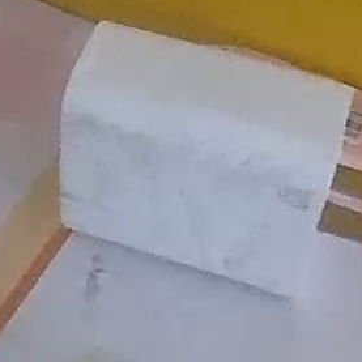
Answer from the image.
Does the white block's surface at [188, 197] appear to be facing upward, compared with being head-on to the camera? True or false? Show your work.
Normal (right, down, forward): x=-0.30, y=0.69, z=-0.66
Result: false
